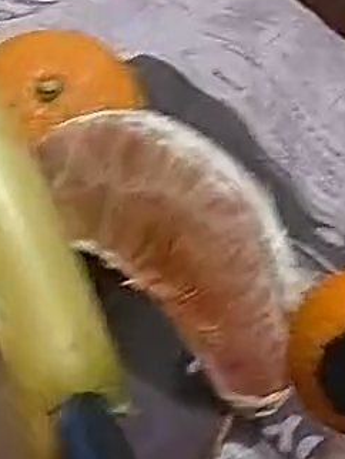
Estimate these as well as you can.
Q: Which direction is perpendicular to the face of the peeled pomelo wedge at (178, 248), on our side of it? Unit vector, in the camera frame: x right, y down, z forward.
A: x=-0.17, y=0.14, z=-0.98
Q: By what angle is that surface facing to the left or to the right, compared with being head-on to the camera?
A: left by 9 degrees
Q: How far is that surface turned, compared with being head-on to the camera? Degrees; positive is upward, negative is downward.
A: -9
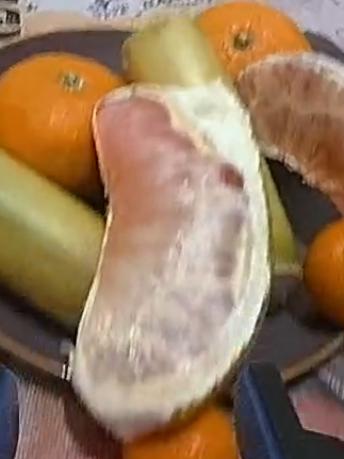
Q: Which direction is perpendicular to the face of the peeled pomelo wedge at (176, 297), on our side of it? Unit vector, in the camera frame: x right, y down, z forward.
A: x=0.05, y=-0.42, z=-0.90
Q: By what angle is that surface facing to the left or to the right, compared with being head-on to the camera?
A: right by 3 degrees
